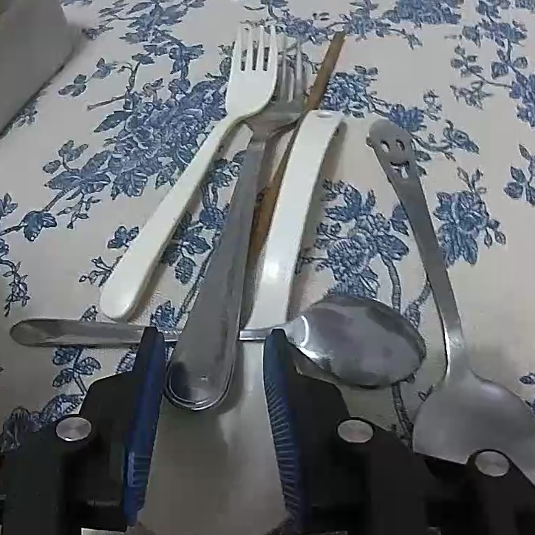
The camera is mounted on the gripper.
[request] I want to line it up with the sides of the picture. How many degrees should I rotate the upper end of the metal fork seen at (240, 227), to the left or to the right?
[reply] turn it 17° to the left
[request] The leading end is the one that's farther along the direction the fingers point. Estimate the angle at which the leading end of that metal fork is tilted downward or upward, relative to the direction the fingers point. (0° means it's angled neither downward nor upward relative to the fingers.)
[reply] 37° upward
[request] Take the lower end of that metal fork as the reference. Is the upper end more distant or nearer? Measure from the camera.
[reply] more distant
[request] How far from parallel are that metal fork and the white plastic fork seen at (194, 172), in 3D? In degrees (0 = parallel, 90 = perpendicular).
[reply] 9°
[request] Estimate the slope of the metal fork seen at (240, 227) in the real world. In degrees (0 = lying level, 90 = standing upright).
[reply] 6°
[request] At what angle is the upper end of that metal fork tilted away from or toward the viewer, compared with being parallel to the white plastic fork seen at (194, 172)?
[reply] 6° away from the viewer
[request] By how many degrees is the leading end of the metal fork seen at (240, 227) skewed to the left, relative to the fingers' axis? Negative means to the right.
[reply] -19
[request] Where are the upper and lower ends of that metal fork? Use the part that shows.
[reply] (295, 47) and (183, 407)
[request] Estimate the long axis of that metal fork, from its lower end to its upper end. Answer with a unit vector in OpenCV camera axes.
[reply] (0.20, -0.80, 0.57)
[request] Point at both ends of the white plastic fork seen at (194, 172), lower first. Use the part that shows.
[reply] (107, 316) and (285, 32)
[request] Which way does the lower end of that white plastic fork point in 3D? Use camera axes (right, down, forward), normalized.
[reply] (-0.35, 0.80, -0.49)
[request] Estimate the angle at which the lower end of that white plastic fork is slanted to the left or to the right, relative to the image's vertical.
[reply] 32° to the left
